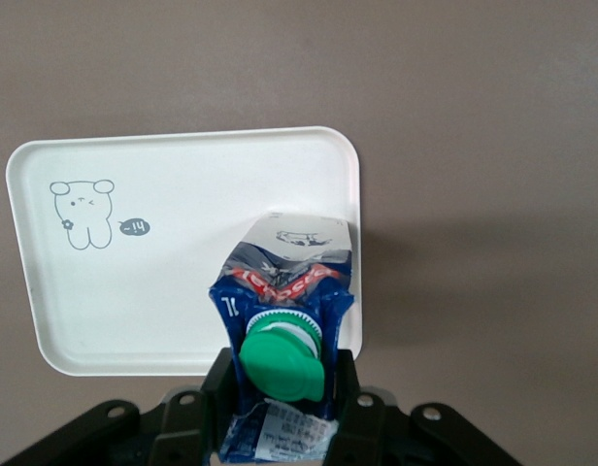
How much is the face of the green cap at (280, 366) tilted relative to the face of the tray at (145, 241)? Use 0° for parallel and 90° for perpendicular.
7°

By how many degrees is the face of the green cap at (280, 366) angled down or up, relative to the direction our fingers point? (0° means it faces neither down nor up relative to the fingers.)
down by 6°

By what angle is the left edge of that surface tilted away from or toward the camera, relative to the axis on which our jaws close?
away from the camera by 11°

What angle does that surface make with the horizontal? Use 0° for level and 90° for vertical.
8°

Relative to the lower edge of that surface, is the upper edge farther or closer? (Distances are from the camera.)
closer

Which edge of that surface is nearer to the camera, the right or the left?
the right edge

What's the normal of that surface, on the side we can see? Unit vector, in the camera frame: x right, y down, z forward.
[-0.22, 0.22, -0.95]

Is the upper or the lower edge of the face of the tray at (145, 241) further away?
the lower edge

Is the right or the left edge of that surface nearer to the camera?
the right edge

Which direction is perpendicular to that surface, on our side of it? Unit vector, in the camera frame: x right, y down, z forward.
[-0.10, 0.18, -0.98]

